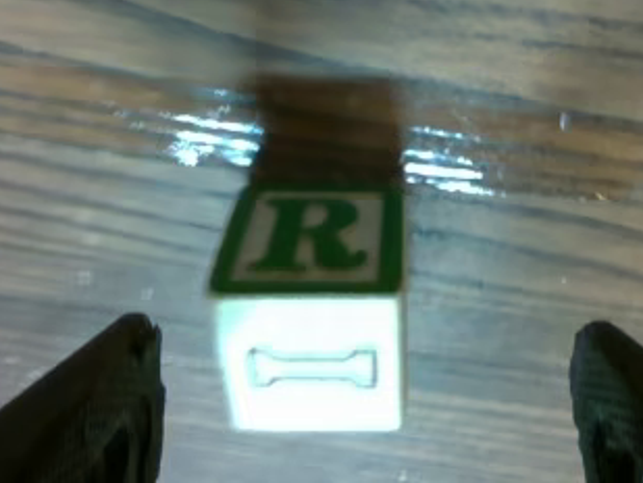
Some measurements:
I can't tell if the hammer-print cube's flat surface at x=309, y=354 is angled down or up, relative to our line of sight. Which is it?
Down
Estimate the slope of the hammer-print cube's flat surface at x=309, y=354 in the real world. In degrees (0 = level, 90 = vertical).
8 degrees
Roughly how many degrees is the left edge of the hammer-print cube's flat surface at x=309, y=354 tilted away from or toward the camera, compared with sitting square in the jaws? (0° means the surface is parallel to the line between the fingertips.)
Away by 1 degree
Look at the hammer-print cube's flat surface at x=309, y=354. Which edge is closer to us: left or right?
Right
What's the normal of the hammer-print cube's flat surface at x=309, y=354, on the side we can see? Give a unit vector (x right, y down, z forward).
(-0.11, 0.52, -0.85)
